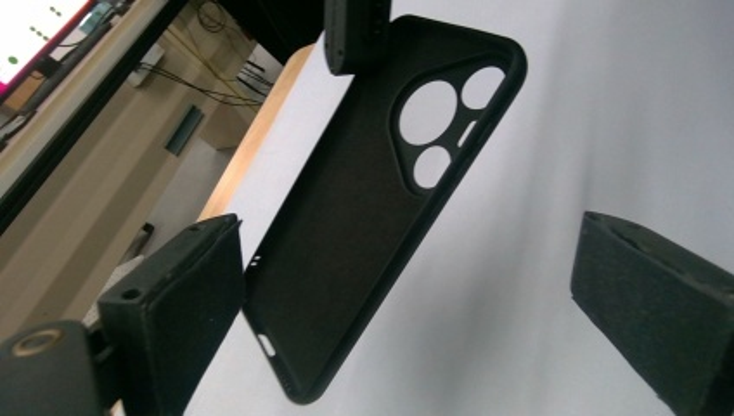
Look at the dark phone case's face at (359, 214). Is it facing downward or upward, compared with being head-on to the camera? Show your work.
Normal (right, down, forward): (-0.62, -0.30, -0.73)
Result: upward
